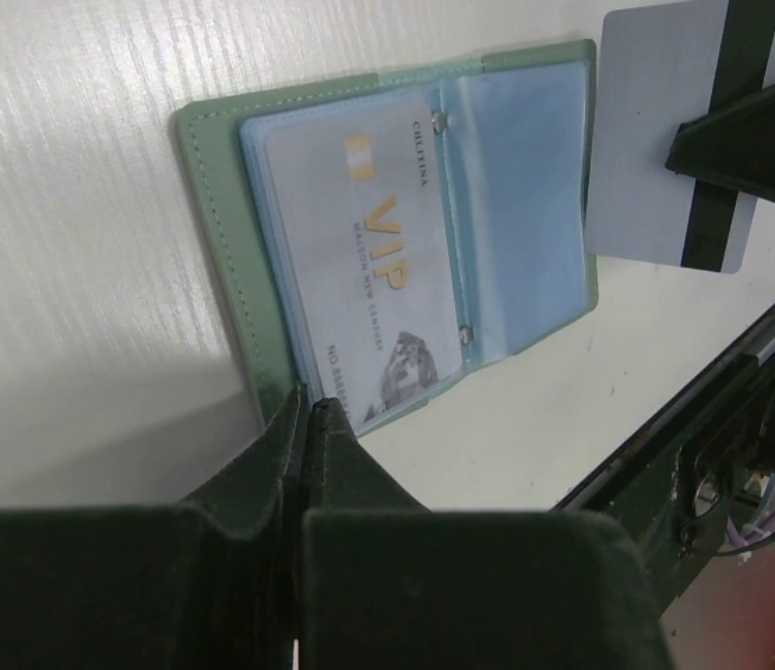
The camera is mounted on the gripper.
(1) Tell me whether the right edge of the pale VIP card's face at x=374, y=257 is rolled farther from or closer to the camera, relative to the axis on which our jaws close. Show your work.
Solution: Normal (right, down, forward): (0.61, 0.20, -0.76)
Line between the fingertips: (1.00, 0.00, 0.08)
Result: Farther.
